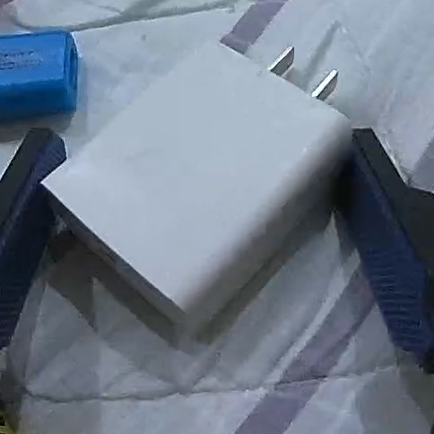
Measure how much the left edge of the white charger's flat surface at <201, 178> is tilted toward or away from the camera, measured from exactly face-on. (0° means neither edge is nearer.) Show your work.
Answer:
Normal (right, down, forward): (-0.04, -0.40, -0.92)
Result: away by 4 degrees
